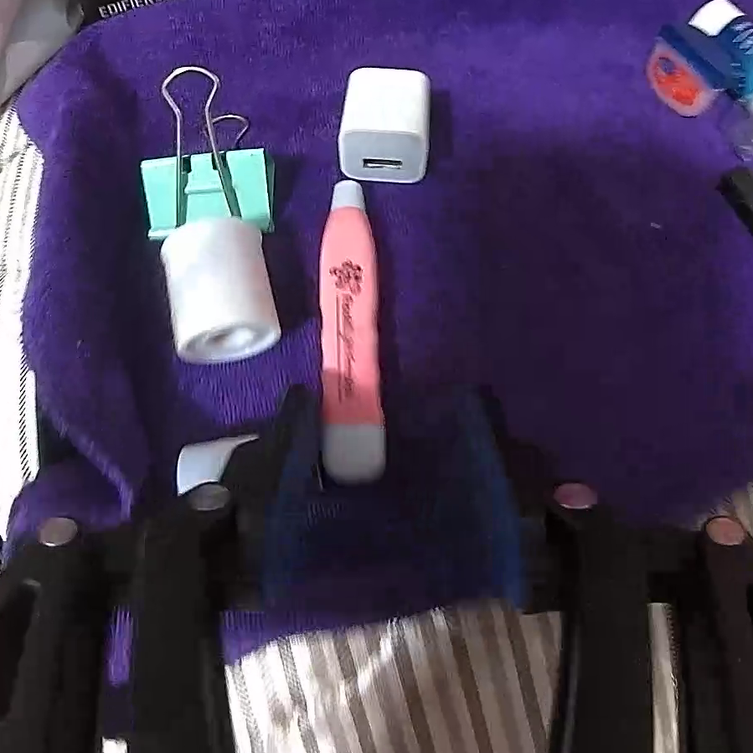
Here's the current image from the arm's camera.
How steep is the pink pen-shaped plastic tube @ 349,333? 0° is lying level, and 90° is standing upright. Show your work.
Ends: lower 356,484; upper 344,181
Axis, upper to lower (right, down, forward): (0.06, 0.97, -0.25)
Up: (-0.02, -0.24, -0.97)
Result: 0 degrees
